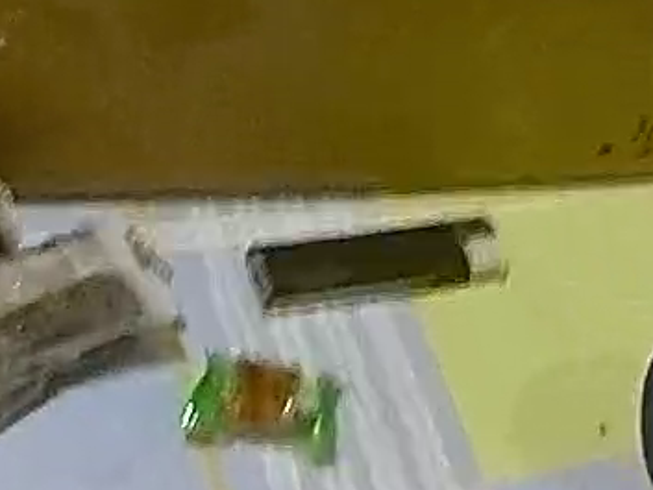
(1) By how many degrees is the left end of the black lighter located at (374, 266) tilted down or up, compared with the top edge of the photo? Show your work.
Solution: Ends: left (247, 281); right (502, 250)
Result: 7° down
